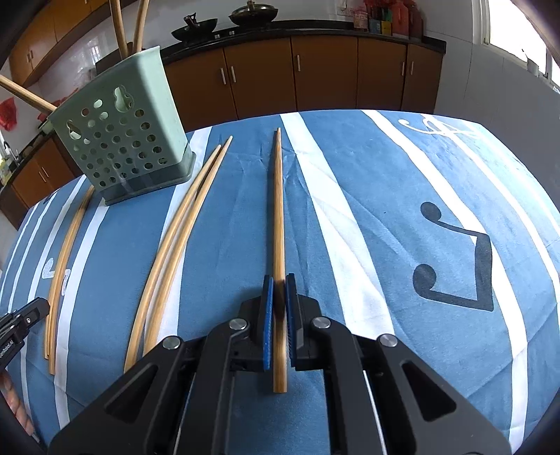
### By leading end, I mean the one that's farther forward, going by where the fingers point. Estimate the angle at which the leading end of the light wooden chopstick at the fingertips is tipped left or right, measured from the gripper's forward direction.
1° left.

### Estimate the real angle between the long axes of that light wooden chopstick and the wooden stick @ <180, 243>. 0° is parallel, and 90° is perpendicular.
7°.

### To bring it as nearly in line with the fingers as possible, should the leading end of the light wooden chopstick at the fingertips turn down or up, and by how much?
Turn it 35° down.

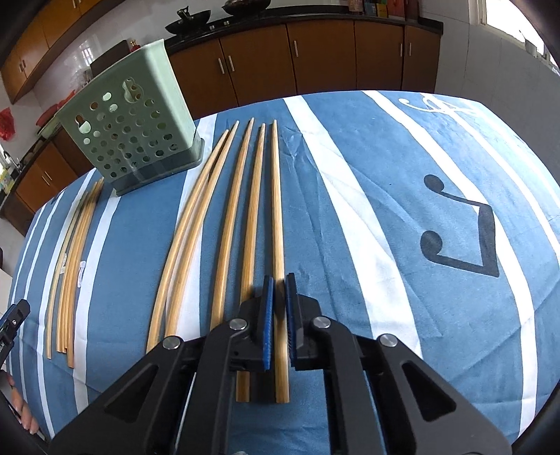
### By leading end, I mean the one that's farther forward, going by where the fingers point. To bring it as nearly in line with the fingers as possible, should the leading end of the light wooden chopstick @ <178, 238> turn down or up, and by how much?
Turn it 41° down.

